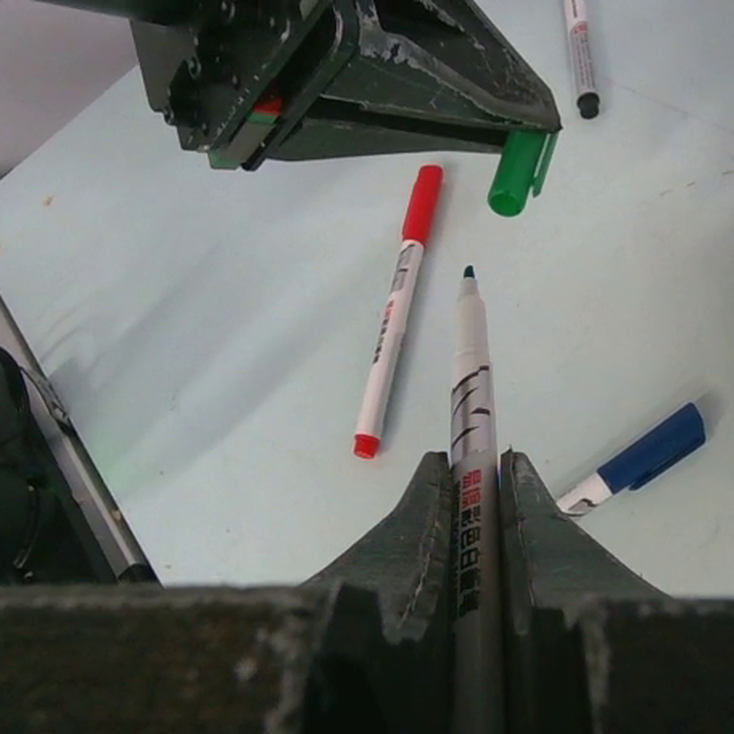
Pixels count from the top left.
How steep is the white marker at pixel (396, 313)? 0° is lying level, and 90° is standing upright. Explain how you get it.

Ends: lower (361, 458); upper (432, 164)
Axis, upper to lower (right, down, forward): [-0.23, 0.90, -0.37]
Up: [-0.41, -0.42, -0.81]
Result: 1 degree

